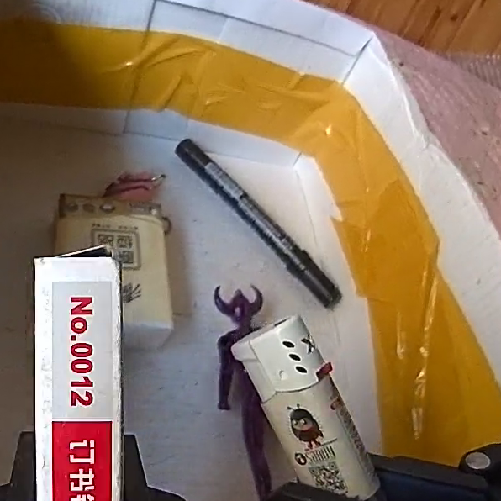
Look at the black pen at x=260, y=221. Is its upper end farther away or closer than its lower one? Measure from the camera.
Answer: Farther away.
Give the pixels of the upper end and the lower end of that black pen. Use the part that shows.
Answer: x=179, y=143 and x=336, y=304
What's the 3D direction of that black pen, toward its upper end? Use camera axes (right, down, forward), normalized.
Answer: x=-0.68, y=-0.71, z=0.20
